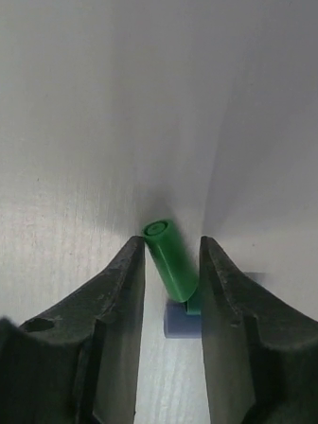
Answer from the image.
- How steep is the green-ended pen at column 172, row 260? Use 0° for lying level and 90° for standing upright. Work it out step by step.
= Ends: upper column 156, row 221; lower column 188, row 300
Axis, lower to upper (right, down, forward): x=-0.34, y=-0.86, z=-0.39
Up: x=0.03, y=0.48, z=-0.88
Result: 4°
